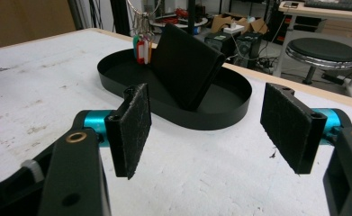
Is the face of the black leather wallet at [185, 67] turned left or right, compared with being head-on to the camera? Left
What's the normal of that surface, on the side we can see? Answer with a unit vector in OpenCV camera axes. [-0.79, -0.16, -0.59]
